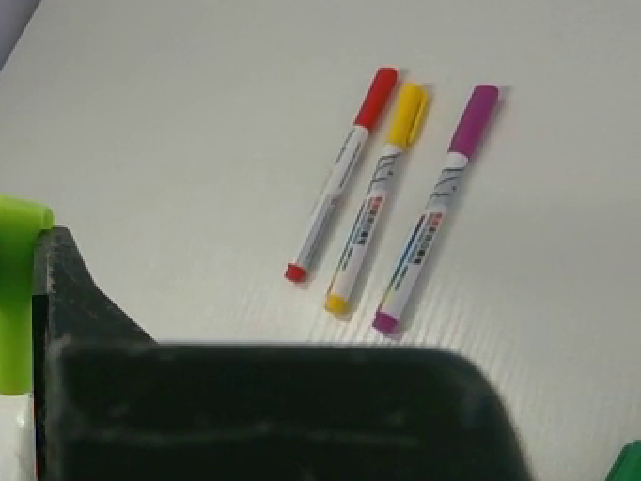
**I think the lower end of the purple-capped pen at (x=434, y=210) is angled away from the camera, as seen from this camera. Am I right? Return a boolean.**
false

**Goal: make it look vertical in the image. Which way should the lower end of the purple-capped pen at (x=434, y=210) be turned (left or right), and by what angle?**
turn it 24 degrees right

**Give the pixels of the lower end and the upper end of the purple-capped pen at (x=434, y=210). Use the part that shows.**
(x=381, y=332) and (x=489, y=84)

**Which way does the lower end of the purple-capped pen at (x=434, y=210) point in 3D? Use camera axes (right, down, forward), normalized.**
(-0.41, 0.87, -0.27)

